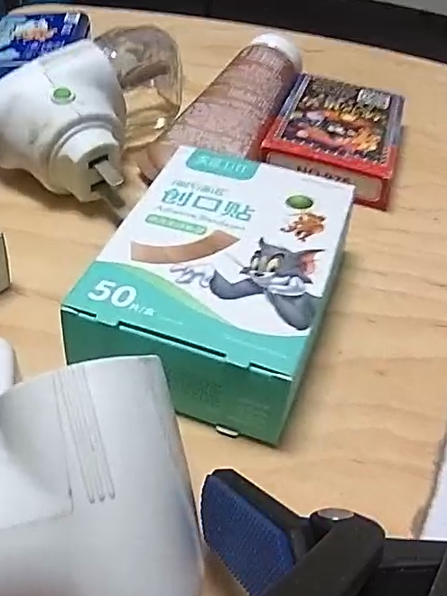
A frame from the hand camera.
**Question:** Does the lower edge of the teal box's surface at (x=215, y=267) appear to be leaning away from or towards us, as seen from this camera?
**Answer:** Towards

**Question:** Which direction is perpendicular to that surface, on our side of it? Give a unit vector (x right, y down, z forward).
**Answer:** [0.08, -0.73, -0.68]

